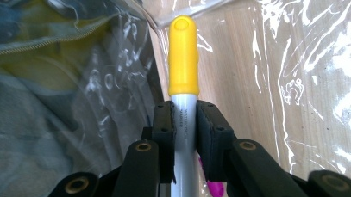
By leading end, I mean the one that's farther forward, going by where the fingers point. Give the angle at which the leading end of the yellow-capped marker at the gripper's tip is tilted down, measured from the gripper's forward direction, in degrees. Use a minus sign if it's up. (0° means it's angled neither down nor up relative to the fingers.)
-68
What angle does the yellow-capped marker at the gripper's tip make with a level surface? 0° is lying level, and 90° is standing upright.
10 deg.
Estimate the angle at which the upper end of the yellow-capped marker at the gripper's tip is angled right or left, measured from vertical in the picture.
Left by 1 deg.
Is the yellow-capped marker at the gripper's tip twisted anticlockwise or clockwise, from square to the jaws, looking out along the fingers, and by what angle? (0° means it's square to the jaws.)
Anticlockwise by 1 deg.
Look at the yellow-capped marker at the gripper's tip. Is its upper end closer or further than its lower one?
Further.
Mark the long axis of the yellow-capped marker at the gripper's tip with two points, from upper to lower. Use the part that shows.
(183, 15) and (184, 95)
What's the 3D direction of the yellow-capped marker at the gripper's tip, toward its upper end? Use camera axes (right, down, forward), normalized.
(-0.01, -0.99, 0.11)
